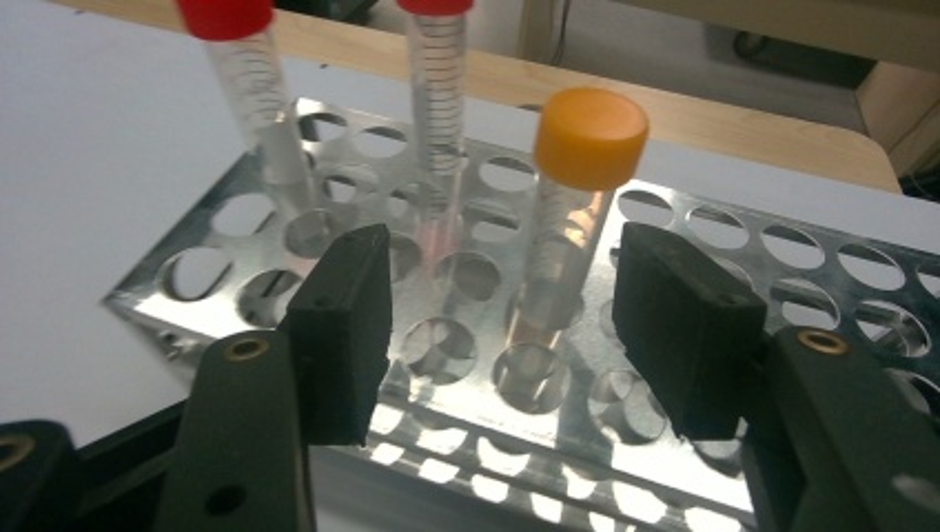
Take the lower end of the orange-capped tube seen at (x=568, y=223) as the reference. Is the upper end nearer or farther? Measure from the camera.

nearer

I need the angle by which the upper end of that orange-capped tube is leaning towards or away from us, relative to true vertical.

away by 4 degrees

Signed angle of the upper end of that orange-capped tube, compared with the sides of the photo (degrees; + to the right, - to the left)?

15

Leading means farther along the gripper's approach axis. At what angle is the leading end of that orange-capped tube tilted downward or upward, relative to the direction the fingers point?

down by 61 degrees

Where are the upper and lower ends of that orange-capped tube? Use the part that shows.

(x=603, y=90) and (x=535, y=348)

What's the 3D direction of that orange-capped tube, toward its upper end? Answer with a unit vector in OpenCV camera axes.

(0.05, -0.69, -0.73)

